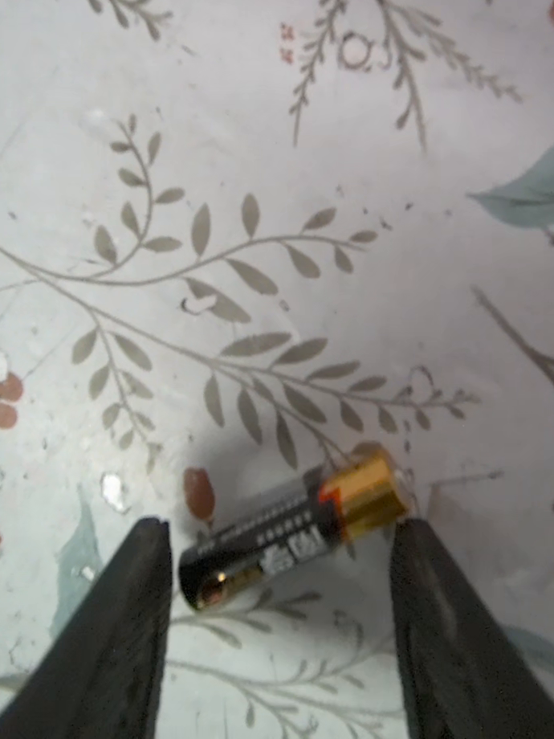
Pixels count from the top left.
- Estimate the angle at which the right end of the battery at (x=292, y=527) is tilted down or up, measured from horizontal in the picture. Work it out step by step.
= Ends: right (x=396, y=471); left (x=180, y=587)
Result: Up by 28°
